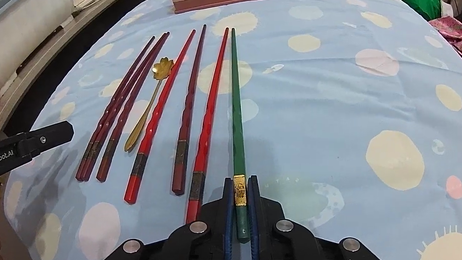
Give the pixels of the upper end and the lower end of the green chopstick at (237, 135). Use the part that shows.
(233, 28) and (243, 242)

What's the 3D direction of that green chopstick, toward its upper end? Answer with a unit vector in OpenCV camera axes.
(-0.02, -0.75, 0.66)

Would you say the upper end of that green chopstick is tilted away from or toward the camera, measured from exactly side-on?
Away

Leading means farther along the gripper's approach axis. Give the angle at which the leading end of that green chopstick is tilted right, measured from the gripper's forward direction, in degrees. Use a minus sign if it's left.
-3

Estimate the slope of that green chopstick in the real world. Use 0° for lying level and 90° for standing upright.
3°

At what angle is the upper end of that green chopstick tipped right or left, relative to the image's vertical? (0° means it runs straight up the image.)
Left by 3°

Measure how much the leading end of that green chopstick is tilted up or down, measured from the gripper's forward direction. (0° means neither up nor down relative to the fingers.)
Up by 35°

